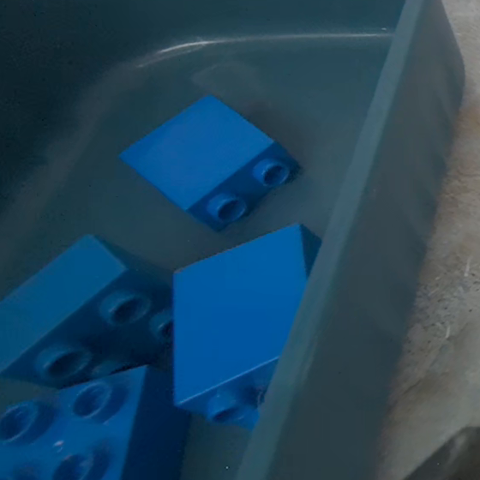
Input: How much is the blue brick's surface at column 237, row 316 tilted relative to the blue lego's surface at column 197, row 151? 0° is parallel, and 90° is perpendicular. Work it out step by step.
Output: Normal (right, down, forward): [-0.58, -0.44, -0.69]
Other normal: [-0.55, -0.42, -0.72]
Result: 2°
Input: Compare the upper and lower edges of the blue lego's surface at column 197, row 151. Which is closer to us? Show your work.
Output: Normal (right, down, forward): [-0.55, -0.42, -0.72]
Result: Lower
